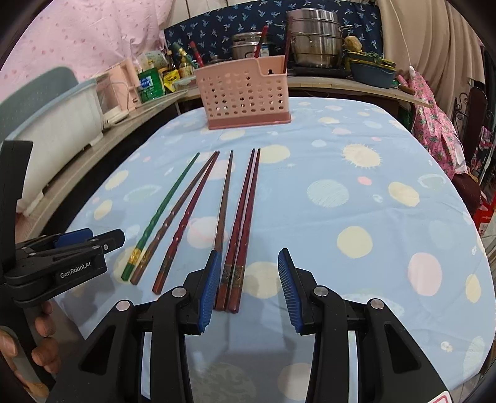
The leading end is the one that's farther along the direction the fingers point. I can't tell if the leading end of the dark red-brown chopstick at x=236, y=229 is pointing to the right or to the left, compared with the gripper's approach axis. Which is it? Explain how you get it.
Ends: upper x=253, y=148; lower x=219, y=310
Axis, lower to upper (right, down, forward): (0.13, -0.68, 0.72)
Fingers: (0.00, -0.22, 0.98)
Result: to the right
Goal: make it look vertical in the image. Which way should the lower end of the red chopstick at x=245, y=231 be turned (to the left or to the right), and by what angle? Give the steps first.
Ends: lower x=232, y=313; upper x=259, y=148
Result: turn it 9 deg to the right
